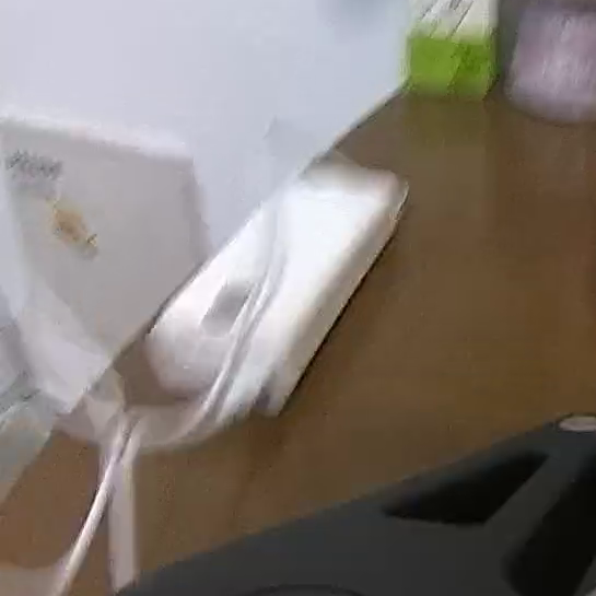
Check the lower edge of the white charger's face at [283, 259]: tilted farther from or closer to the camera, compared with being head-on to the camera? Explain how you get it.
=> Normal (right, down, forward): (-0.13, -0.83, -0.55)
Result: closer
